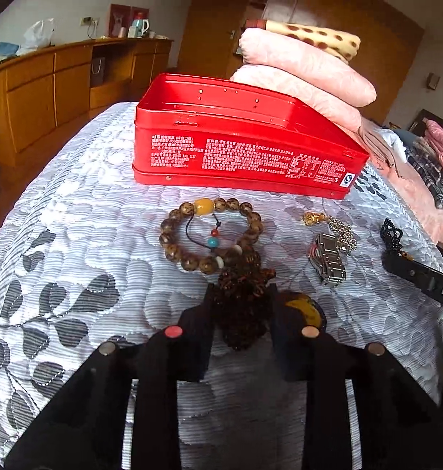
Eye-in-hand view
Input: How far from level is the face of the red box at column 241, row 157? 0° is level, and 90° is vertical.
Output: 90°.
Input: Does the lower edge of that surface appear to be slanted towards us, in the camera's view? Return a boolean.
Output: False
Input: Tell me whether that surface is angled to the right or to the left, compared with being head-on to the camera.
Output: Right.
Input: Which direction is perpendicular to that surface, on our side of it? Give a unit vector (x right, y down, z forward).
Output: (0.17, 0.75, -0.64)
